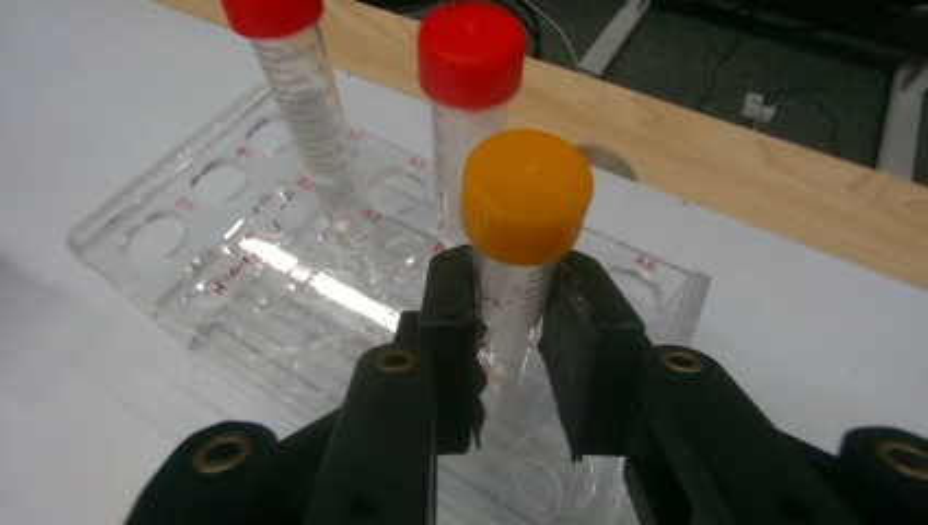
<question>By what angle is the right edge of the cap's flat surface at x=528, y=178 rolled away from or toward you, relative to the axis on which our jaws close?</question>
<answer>3° away from me</answer>
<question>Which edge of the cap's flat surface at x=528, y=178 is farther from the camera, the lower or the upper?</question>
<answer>the upper edge</answer>
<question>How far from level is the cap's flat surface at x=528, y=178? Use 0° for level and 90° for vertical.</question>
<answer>5°</answer>
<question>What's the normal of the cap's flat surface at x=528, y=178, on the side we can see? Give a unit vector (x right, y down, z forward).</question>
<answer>(0.06, -0.48, -0.88)</answer>
